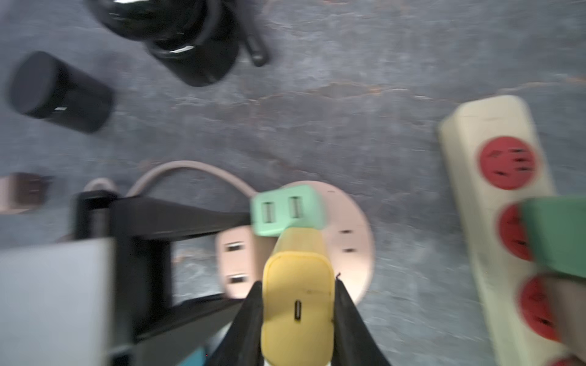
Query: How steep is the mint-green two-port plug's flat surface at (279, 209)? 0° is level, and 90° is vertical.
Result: 4°
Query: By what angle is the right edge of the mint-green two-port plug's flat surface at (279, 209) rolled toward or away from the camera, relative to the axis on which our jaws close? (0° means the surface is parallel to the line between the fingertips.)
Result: 9° toward
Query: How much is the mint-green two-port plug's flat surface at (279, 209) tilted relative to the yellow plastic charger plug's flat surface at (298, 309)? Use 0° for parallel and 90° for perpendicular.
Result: 8°
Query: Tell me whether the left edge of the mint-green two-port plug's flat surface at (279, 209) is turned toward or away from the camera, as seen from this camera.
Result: away
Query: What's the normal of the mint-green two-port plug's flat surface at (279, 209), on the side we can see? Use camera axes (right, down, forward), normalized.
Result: x=-0.16, y=-0.21, z=-0.96
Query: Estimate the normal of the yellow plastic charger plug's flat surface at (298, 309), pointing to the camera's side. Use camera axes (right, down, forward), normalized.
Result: x=-0.07, y=-0.11, z=-0.99
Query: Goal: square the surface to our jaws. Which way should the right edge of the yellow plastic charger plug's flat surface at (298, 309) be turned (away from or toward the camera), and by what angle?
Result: turn it 4° away from the camera
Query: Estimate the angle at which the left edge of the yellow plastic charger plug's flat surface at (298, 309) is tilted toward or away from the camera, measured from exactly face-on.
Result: 3° away
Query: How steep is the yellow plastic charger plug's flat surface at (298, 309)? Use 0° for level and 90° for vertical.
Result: 8°
